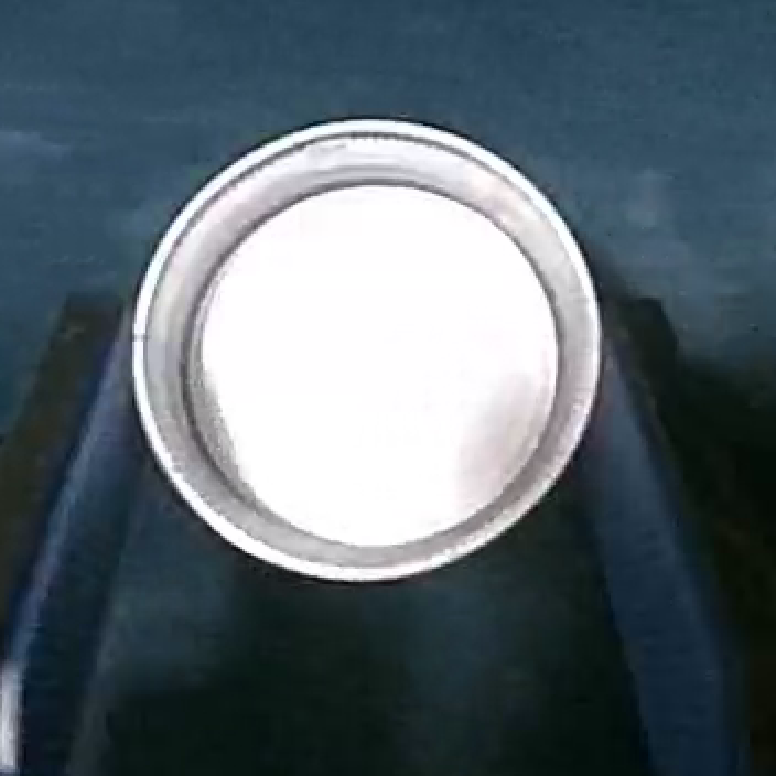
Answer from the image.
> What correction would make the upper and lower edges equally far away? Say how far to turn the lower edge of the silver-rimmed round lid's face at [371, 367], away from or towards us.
turn it away from us by 5°
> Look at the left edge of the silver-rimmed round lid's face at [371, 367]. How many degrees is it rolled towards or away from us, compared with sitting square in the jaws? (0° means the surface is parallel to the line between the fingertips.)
away by 9°
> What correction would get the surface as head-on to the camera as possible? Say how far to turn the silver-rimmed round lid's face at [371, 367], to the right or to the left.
turn it right by 7°
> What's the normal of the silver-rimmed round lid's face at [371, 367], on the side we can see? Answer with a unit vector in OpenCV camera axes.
[-0.11, -0.07, -0.99]
